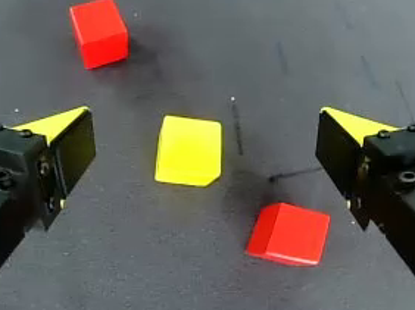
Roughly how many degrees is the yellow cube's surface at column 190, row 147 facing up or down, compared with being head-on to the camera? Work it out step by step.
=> Normal (right, down, forward): (0.19, -0.26, -0.95)
Result: 16° up
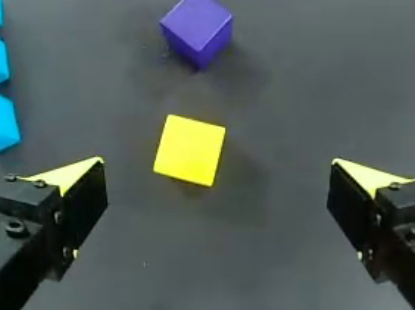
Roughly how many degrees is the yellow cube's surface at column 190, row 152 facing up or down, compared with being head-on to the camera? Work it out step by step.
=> Normal (right, down, forward): (-0.03, -0.06, -1.00)
Result: 4° up
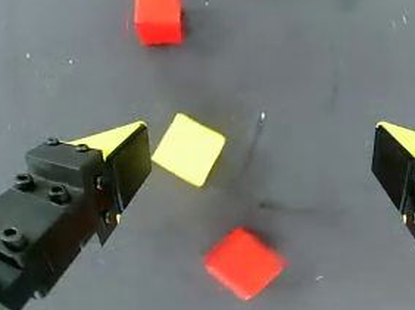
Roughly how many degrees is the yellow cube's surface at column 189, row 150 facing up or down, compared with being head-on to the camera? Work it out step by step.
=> Normal (right, down, forward): (0.02, -0.11, -0.99)
Result: 7° up
